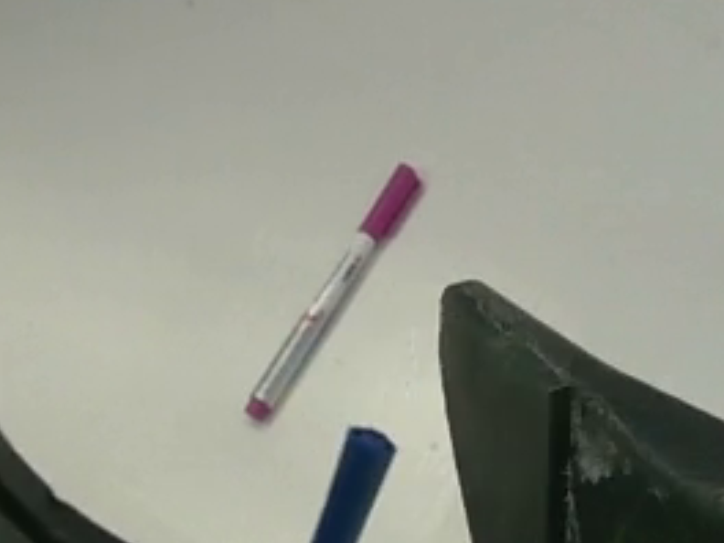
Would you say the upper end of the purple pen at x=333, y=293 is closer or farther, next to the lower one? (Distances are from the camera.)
farther
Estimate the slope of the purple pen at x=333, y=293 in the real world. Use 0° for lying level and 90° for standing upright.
1°
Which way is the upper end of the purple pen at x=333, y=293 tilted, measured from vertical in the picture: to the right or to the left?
right
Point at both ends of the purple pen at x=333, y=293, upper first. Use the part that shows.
x=414, y=168 and x=252, y=419
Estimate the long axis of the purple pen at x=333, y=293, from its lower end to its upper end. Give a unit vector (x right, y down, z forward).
x=0.51, y=-0.80, z=0.32
